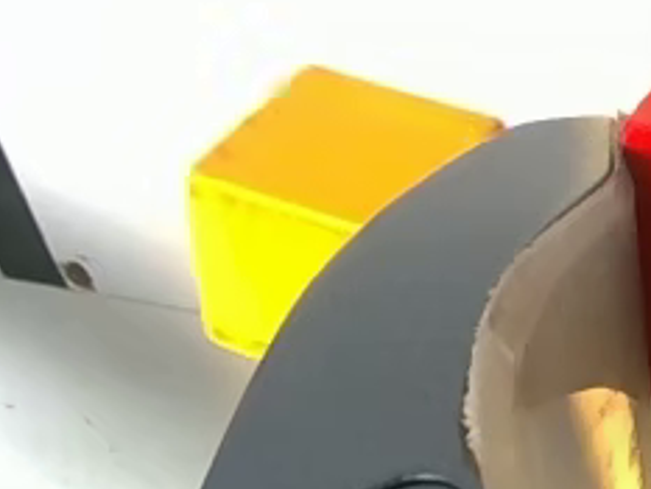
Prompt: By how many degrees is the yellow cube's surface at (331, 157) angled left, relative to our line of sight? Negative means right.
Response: 2

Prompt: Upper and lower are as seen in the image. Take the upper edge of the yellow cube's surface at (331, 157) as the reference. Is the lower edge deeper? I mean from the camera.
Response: No

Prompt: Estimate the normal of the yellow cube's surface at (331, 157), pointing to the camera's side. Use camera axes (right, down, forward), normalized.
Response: (-0.03, -0.75, -0.66)

